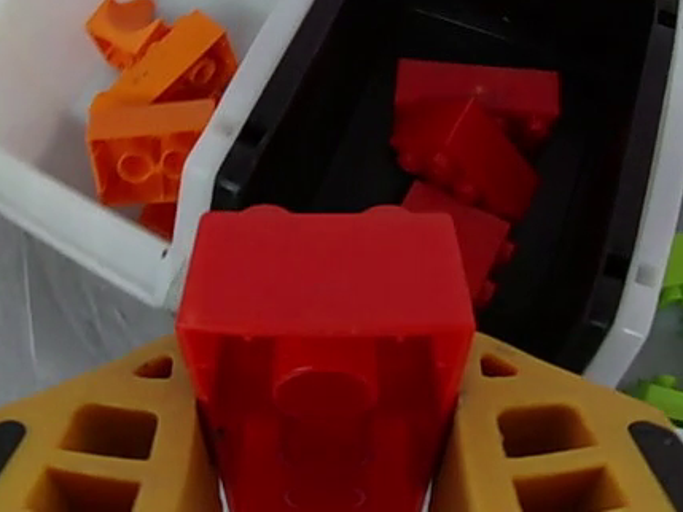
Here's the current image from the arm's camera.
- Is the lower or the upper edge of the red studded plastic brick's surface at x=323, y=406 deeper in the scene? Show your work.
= Normal (right, down, forward): [0.03, 0.57, -0.82]
Result: the lower edge
